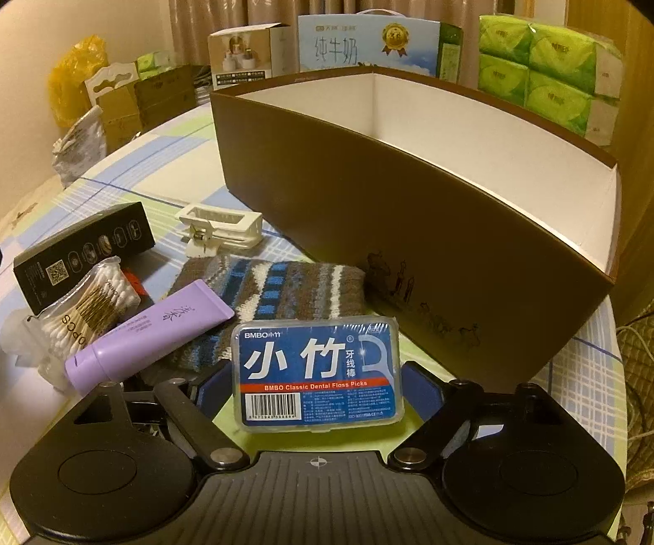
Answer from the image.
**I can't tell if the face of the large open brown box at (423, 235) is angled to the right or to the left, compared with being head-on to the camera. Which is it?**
Left

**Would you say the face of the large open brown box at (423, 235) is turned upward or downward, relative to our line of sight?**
Down

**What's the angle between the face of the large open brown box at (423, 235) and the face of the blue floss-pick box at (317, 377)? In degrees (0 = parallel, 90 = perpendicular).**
78 degrees

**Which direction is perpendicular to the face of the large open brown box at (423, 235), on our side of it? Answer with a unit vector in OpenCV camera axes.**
[-0.76, 0.47, -0.45]

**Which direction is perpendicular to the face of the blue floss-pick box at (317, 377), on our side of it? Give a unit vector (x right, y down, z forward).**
[0.07, -0.35, -0.93]

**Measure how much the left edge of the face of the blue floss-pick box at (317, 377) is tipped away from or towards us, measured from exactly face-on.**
2 degrees towards

